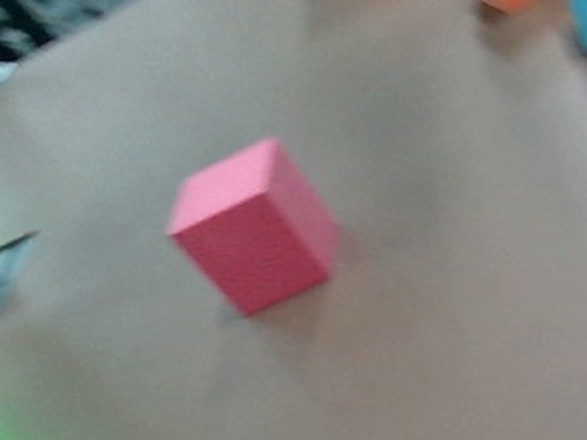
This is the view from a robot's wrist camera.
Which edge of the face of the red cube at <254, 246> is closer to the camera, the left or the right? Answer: Right
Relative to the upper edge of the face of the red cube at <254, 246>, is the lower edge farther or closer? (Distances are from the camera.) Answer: Farther
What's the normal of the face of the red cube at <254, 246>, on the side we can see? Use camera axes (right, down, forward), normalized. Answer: x=-0.12, y=0.52, z=-0.85
